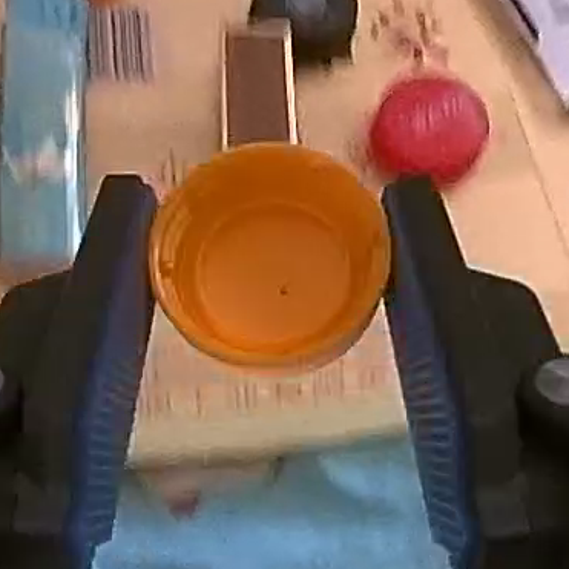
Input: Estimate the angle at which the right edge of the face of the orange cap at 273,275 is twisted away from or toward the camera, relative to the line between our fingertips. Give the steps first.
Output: Normal (right, down, forward): (-0.01, -0.18, -0.98)
Line between the fingertips: (1.00, 0.00, 0.03)
Result: 2 degrees toward
